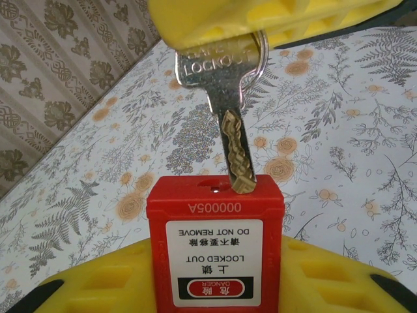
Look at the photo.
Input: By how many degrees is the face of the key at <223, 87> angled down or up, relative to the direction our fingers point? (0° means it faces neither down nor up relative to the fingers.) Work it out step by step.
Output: Normal (right, down, forward): [-0.11, 0.19, -0.98]
Fingers: [0.01, -0.43, 0.90]
Result: 15° up
